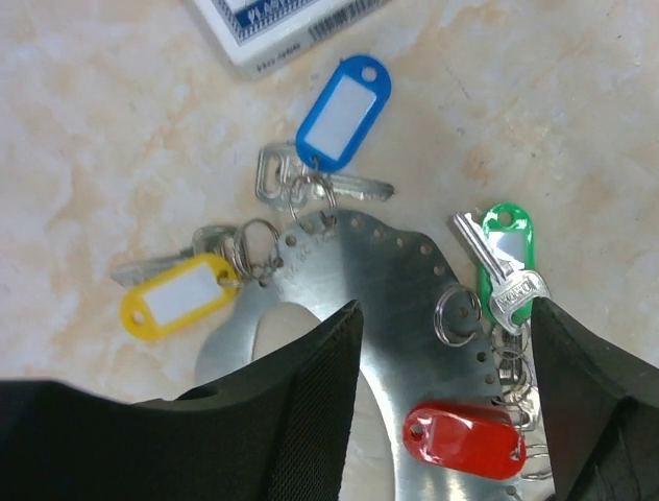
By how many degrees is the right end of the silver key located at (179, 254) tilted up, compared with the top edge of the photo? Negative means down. 26
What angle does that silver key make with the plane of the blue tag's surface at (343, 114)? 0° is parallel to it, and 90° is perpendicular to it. 6 degrees.
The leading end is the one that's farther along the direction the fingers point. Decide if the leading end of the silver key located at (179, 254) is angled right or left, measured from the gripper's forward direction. Right.
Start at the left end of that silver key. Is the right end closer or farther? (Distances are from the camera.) Closer.
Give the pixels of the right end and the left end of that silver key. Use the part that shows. (236, 227) and (116, 285)
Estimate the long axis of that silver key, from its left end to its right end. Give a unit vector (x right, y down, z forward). x=0.88, y=-0.43, z=-0.21
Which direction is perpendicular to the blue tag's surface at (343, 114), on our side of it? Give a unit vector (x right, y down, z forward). x=-0.09, y=0.07, z=-0.99
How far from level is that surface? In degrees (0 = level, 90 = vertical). 7 degrees.
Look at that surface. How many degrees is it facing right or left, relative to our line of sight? Left by 3 degrees.
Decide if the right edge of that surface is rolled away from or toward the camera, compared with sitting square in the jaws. Away.
